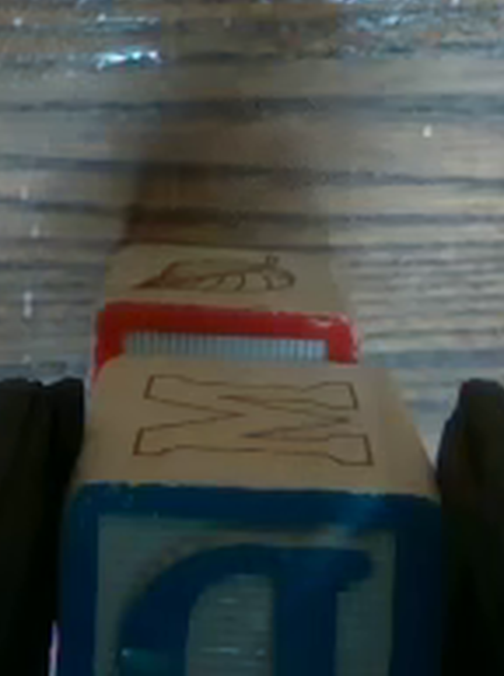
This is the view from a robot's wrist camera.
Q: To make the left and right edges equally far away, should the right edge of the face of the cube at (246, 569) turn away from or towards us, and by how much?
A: turn it towards us by 1°
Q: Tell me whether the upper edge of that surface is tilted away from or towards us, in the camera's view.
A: towards
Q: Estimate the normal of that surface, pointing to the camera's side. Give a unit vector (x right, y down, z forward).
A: (0.02, 0.14, -0.99)
